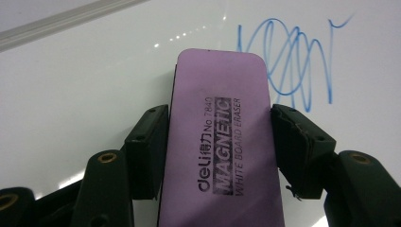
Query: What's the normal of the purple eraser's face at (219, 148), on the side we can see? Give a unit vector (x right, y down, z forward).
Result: x=0.04, y=-0.45, z=-0.89
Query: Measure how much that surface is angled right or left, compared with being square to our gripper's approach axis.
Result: Right by 3 degrees.
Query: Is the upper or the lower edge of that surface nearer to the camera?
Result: Lower.
